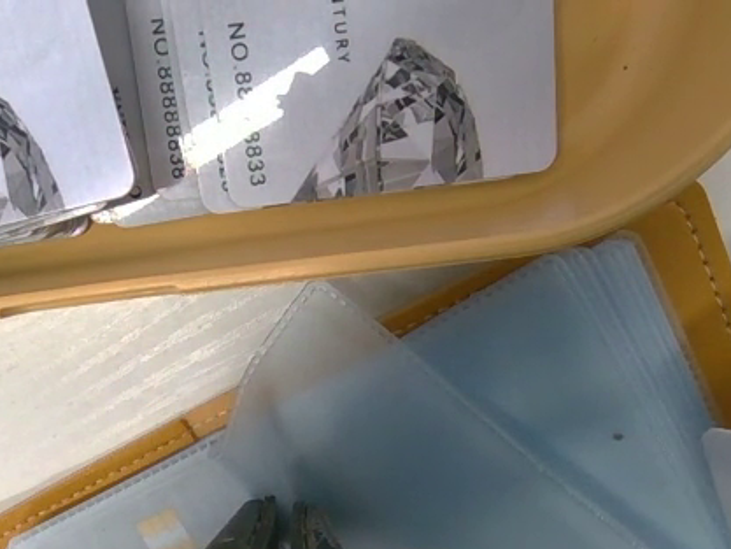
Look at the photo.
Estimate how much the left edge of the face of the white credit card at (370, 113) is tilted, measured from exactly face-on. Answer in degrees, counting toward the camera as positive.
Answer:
0
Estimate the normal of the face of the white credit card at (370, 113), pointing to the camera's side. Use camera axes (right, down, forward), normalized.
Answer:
[0.00, 0.17, -0.99]
